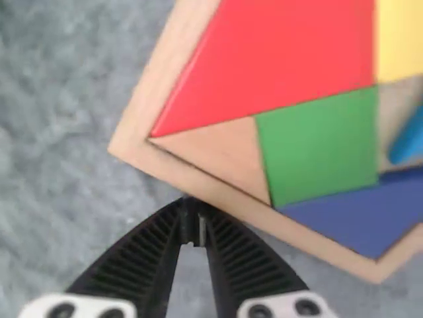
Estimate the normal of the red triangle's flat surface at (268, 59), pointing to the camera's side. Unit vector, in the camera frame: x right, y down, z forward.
(-0.01, 0.38, -0.93)
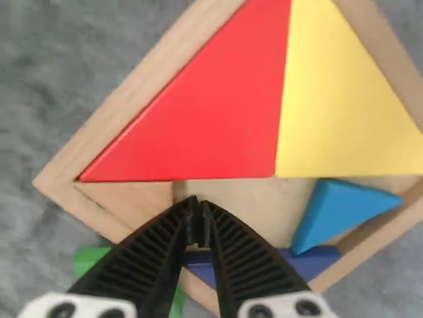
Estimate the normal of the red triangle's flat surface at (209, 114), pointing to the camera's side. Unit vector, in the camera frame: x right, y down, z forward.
(0.10, 0.42, -0.90)
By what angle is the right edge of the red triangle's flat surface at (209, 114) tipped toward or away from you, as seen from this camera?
6° away
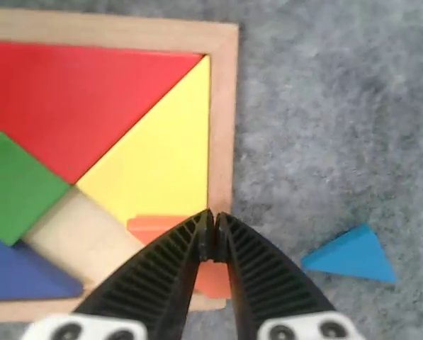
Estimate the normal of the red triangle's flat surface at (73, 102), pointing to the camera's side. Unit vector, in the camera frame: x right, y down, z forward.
(0.05, 0.27, -0.96)
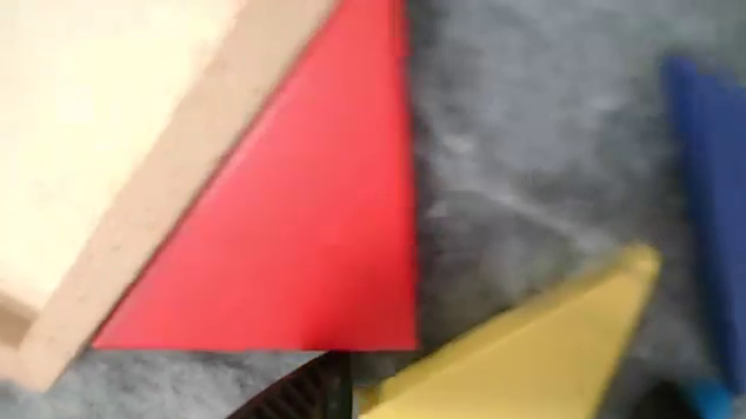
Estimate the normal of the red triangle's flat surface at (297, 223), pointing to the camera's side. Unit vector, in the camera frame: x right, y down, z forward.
(-0.07, 0.39, -0.92)
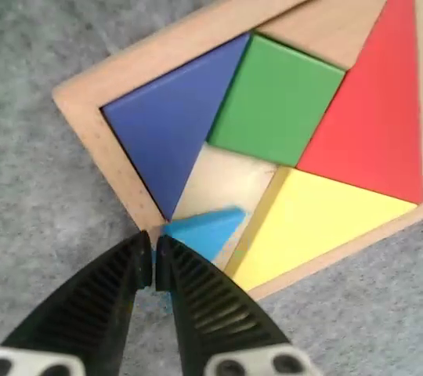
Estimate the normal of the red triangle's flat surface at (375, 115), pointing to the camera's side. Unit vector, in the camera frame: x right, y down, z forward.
(0.32, 0.45, -0.84)
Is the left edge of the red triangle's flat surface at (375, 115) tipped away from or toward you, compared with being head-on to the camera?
toward
